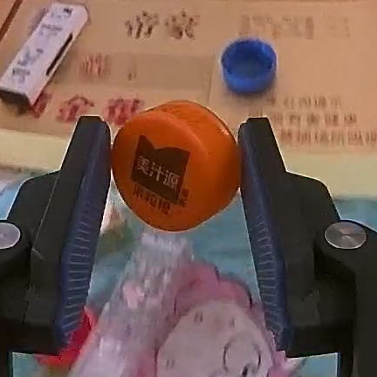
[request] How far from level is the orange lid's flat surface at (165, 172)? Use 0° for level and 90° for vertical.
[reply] 47°.
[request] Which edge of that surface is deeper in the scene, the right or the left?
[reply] The left edge.
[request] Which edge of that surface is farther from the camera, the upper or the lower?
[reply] The lower edge.
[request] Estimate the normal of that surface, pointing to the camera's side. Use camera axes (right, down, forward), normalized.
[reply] x=-0.40, y=0.20, z=-0.89
